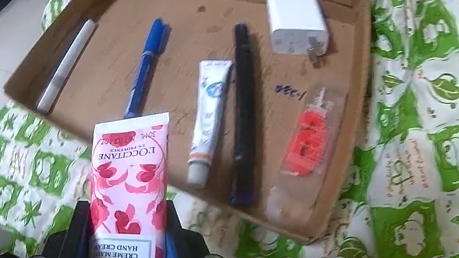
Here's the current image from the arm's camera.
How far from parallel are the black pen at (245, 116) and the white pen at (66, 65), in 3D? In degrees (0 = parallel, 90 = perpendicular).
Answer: 10 degrees
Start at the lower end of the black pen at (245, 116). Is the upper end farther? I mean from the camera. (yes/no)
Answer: yes
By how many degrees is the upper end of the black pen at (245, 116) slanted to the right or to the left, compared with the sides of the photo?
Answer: 0 degrees
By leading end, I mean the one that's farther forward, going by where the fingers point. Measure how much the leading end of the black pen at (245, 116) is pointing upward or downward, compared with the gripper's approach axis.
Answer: upward by 53 degrees
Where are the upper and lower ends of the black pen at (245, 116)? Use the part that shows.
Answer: (240, 23) and (241, 209)
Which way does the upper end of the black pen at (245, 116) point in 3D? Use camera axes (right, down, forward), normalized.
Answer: [0.03, -0.90, 0.44]
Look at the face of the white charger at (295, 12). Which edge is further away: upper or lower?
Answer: the upper edge
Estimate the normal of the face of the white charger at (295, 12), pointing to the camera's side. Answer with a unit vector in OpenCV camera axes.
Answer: [-0.11, -0.50, -0.86]
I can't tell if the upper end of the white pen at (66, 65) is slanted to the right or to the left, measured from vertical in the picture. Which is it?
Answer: to the right
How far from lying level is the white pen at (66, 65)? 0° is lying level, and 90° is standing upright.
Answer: 0 degrees
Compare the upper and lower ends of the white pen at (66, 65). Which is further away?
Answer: the upper end
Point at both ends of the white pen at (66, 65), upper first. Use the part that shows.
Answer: (92, 20) and (41, 112)
